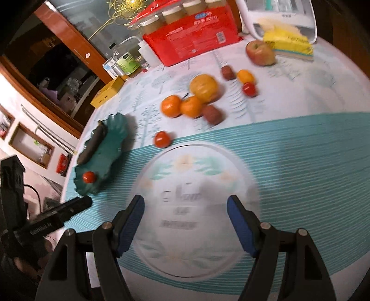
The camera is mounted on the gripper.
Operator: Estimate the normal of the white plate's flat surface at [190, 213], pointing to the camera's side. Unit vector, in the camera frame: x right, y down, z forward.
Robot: [-0.42, -0.47, -0.77]
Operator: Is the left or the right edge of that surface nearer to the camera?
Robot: the right edge
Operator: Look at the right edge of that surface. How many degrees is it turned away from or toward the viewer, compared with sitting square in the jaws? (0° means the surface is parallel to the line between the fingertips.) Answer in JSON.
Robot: {"direction": "toward", "degrees": 25}
